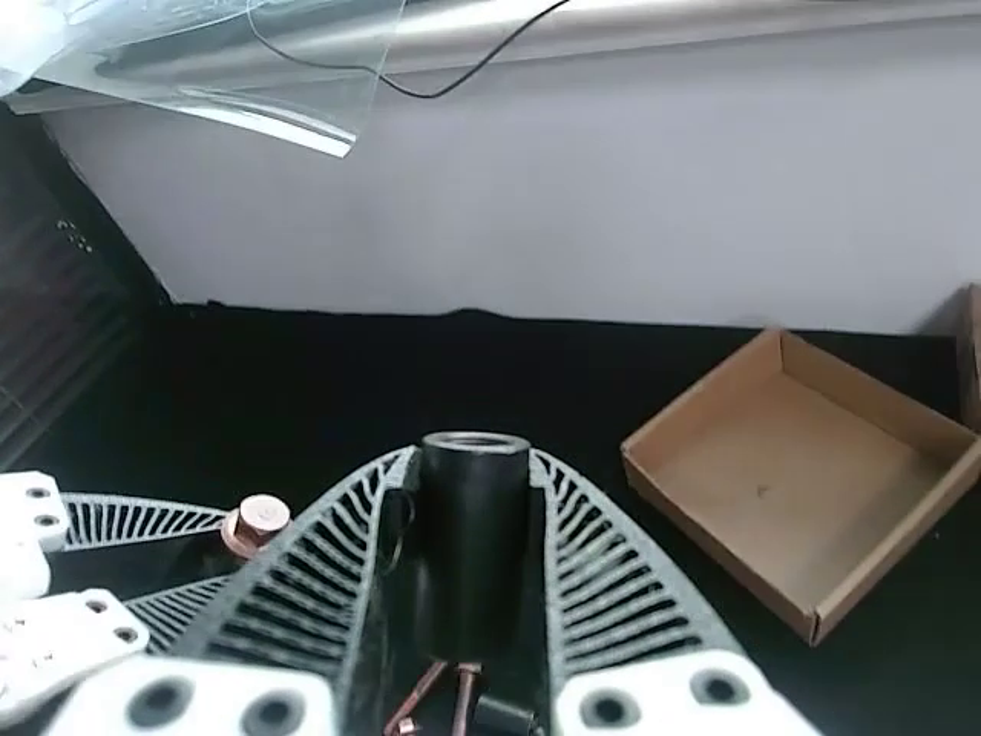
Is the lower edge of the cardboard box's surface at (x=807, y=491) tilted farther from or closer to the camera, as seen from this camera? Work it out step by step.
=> Normal (right, down, forward): (-0.27, -0.69, -0.67)
Result: Closer.
